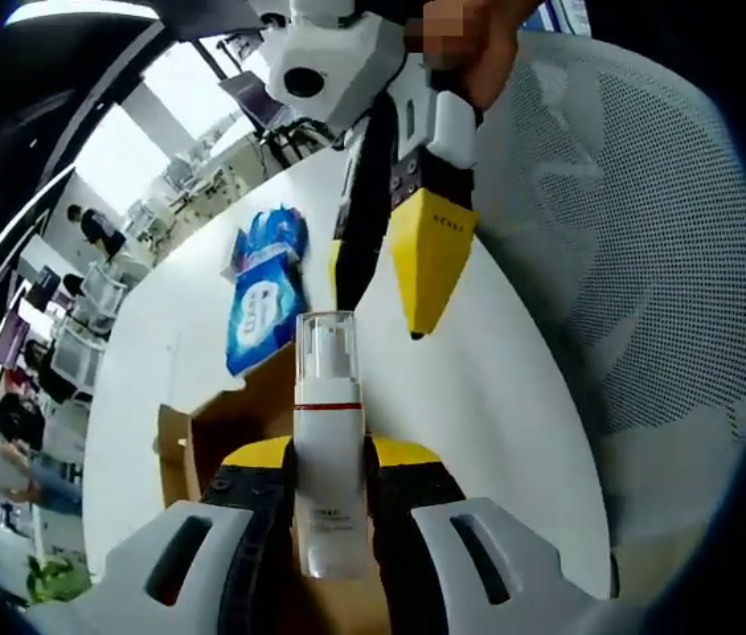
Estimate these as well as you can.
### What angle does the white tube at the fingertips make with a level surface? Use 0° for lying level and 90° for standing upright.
8°

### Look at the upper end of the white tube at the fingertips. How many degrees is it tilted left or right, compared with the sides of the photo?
1° left

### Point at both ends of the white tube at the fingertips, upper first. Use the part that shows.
(328, 313) and (333, 578)

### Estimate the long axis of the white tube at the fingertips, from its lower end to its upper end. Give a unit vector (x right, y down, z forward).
(-0.08, -0.90, 0.42)

